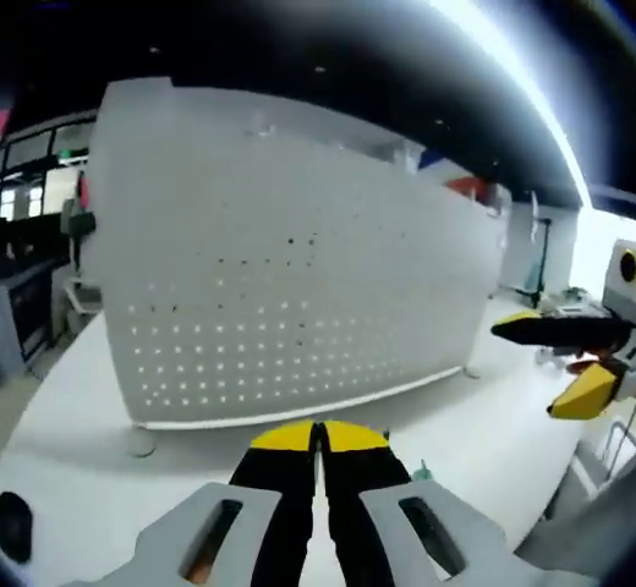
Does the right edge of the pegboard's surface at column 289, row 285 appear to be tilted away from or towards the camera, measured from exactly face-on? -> away
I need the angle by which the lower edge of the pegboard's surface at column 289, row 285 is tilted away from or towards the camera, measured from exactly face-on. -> away by 15°
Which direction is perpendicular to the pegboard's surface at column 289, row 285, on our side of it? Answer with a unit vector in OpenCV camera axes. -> x=0.42, y=0.28, z=-0.86
